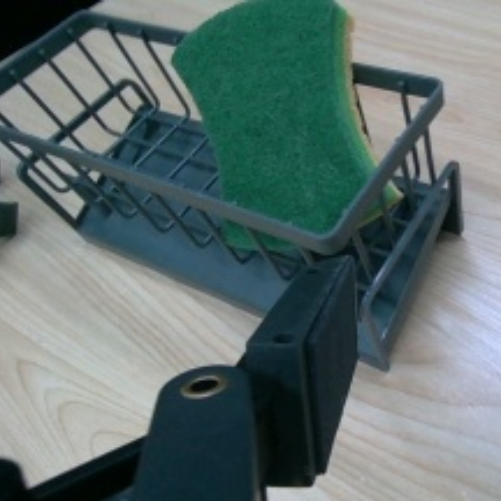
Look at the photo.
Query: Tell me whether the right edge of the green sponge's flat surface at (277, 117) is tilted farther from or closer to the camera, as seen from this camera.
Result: closer
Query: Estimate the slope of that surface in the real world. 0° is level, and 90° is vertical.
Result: 41°
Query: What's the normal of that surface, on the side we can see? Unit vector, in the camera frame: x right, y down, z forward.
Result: [-0.54, 0.07, -0.84]
